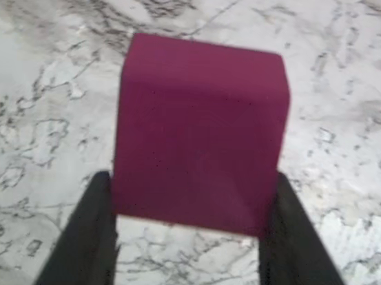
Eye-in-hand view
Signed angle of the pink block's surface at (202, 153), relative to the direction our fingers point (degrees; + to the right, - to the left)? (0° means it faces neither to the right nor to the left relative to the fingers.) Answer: -5
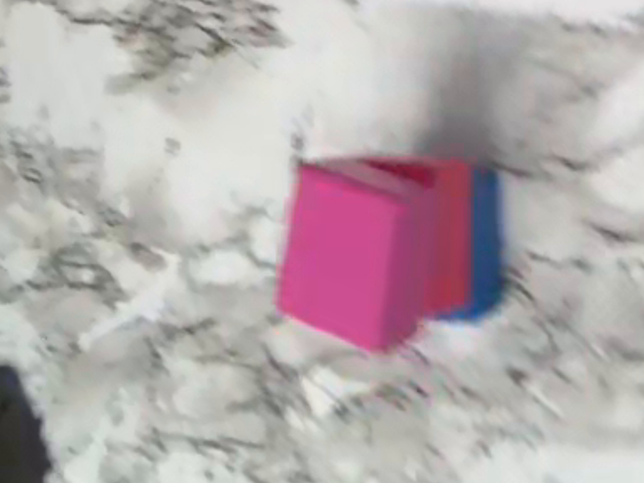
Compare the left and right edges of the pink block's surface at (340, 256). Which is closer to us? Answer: the right edge
